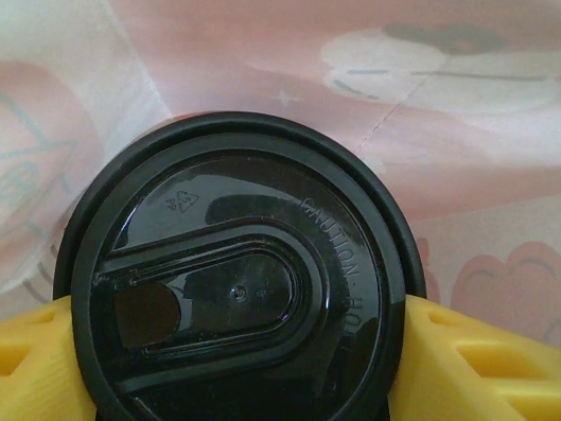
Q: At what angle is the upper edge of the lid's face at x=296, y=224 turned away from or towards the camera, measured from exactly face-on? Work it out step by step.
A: Normal (right, down, forward): [0.13, -0.16, -0.98]
Result: away by 7 degrees
